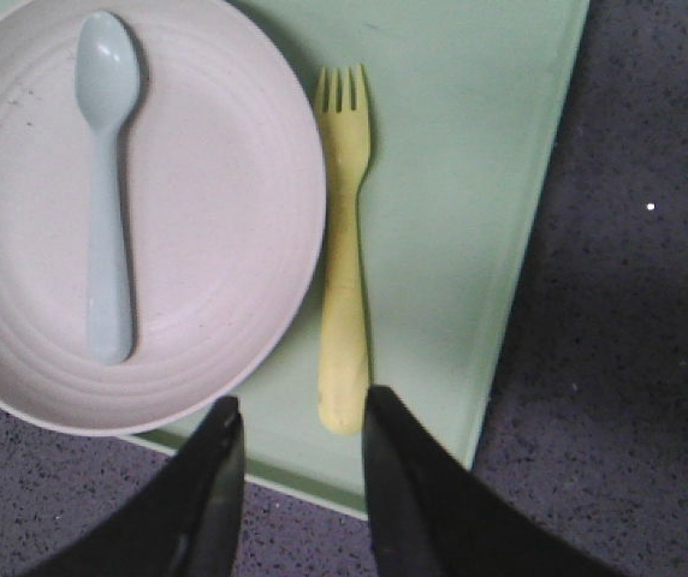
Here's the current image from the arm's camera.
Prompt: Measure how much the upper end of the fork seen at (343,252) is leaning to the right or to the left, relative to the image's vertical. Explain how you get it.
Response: Ends: upper (346,65); lower (341,433)
Result: 1° right

